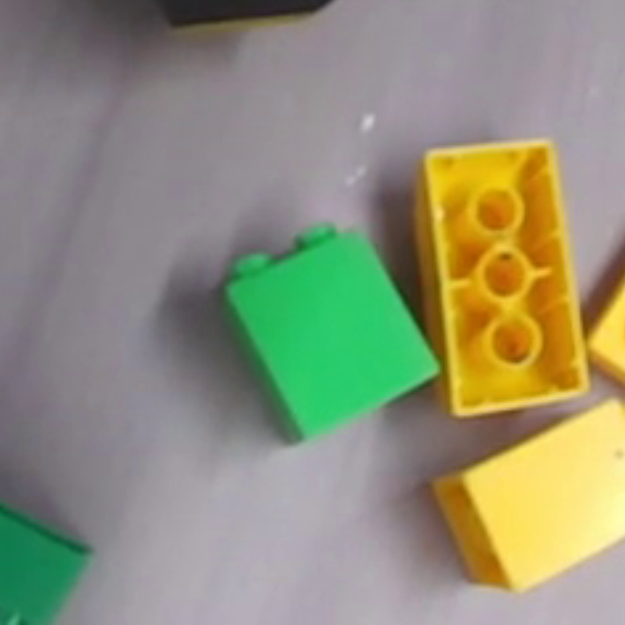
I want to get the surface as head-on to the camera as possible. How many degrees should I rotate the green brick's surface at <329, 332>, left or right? turn it left by 6°
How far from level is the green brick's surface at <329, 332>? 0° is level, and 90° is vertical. 2°
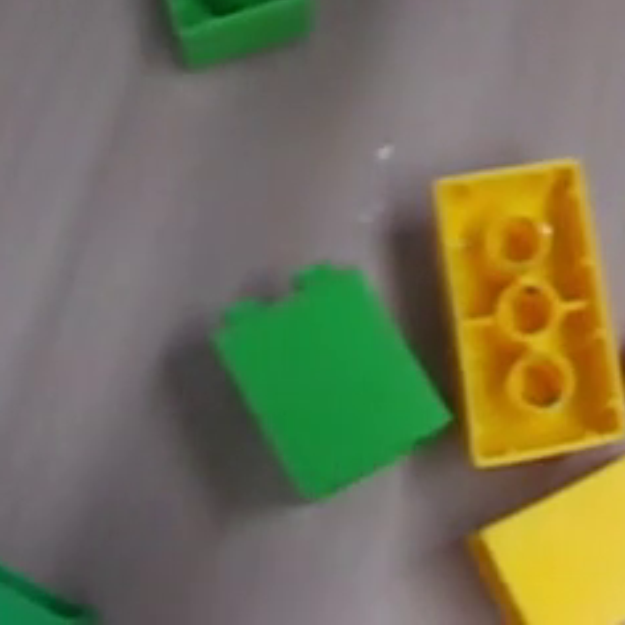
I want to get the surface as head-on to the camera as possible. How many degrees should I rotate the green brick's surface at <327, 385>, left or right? turn it right by 2°
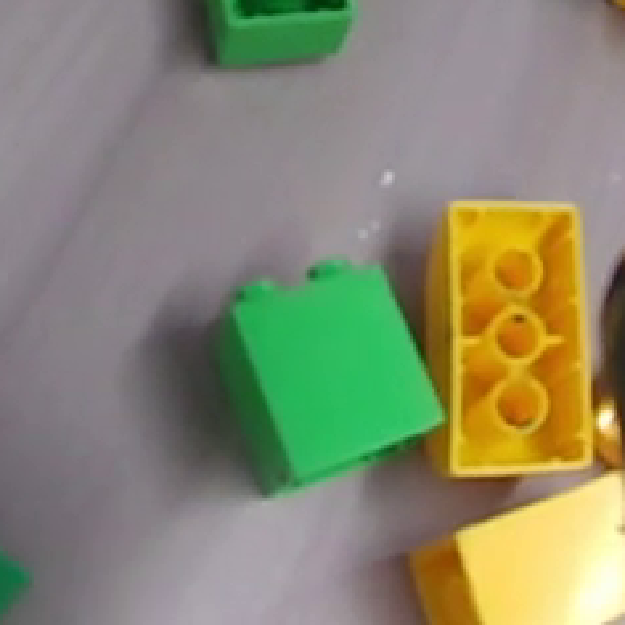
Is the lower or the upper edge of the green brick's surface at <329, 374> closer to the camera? lower
